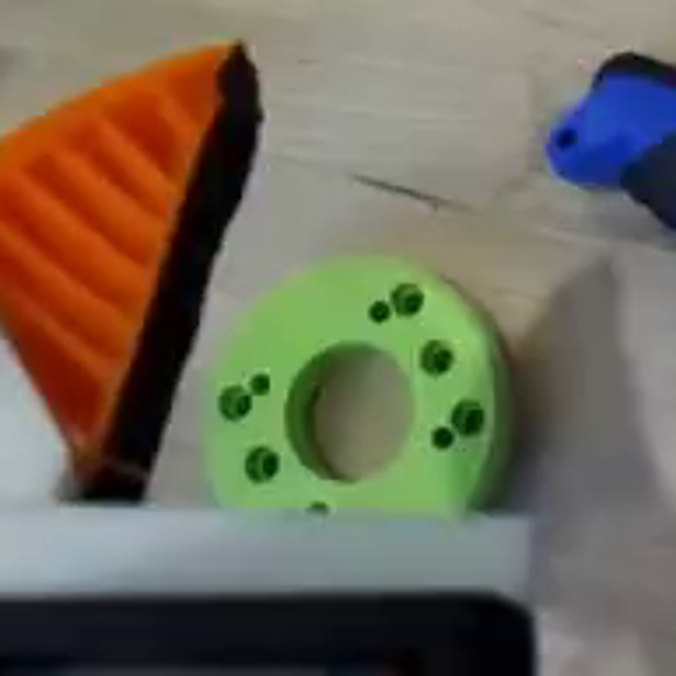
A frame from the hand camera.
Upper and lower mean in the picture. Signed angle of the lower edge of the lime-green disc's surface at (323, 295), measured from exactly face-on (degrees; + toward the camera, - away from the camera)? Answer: 11
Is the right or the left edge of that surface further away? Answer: The left edge
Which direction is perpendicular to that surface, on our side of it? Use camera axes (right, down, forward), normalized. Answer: [-0.32, -0.15, -0.94]
